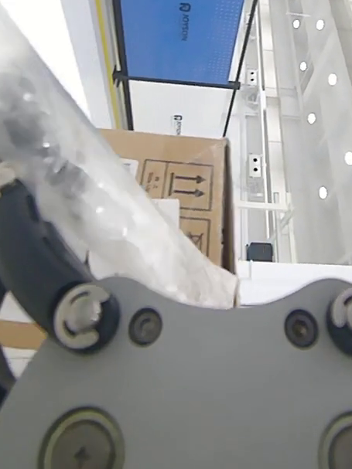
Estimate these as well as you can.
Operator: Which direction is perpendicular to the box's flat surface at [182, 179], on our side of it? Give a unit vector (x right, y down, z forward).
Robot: (0.04, -0.27, -0.96)
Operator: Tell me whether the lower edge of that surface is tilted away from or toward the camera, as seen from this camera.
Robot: toward the camera
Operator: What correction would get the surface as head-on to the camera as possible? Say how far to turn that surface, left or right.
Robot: turn it 3 degrees left
